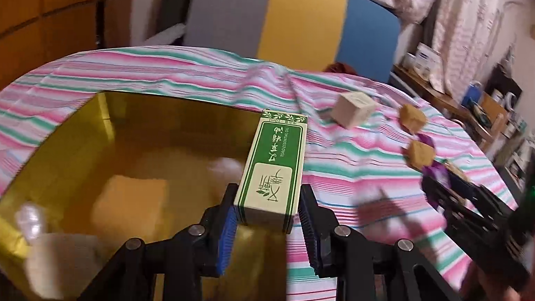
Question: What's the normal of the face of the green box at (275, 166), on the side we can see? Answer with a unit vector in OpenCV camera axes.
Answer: (0.03, -0.62, -0.79)

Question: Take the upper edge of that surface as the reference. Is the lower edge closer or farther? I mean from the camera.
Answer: Closer.

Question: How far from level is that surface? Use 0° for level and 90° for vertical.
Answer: 14°.

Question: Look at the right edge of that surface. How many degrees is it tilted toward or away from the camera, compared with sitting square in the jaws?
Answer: Away by 1°.

